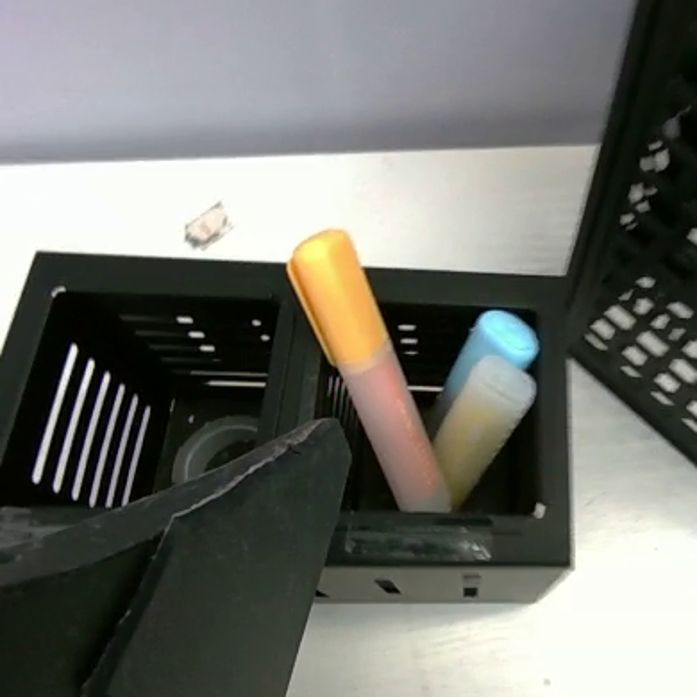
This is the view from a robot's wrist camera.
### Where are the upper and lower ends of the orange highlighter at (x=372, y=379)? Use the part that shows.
(x=312, y=236) and (x=432, y=518)

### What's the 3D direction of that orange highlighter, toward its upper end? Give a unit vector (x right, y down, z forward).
[-0.36, -0.86, -0.37]

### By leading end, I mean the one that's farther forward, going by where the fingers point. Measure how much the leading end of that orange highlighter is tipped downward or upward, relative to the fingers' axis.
68 degrees upward

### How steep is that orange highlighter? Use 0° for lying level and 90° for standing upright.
48 degrees

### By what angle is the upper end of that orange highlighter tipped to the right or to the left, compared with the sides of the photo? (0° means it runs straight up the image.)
23 degrees to the left

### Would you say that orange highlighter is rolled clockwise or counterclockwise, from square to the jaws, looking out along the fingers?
counterclockwise

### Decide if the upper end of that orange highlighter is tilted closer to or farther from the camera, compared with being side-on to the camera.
closer to the camera

